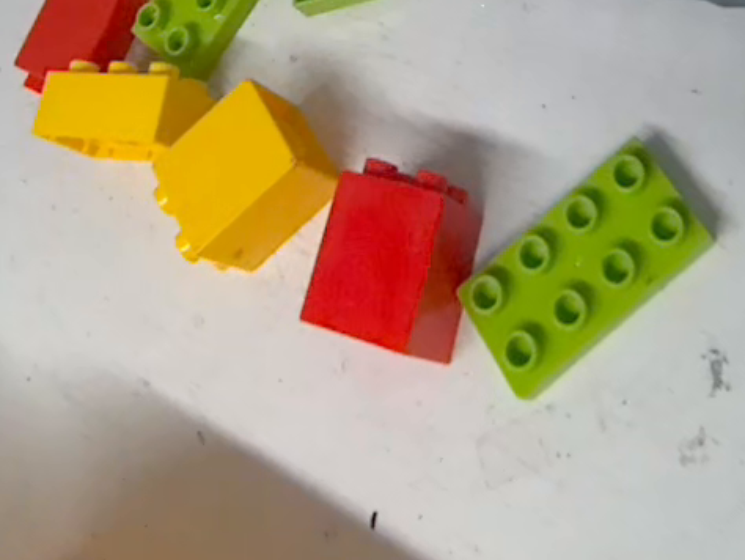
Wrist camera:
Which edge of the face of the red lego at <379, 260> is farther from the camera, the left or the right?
The left edge
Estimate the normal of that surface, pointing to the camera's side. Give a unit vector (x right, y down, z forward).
(-0.40, -0.12, -0.91)
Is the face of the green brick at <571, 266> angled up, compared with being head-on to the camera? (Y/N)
Y
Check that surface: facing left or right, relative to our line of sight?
Left
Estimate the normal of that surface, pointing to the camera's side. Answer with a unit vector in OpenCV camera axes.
(-0.43, -0.15, -0.89)
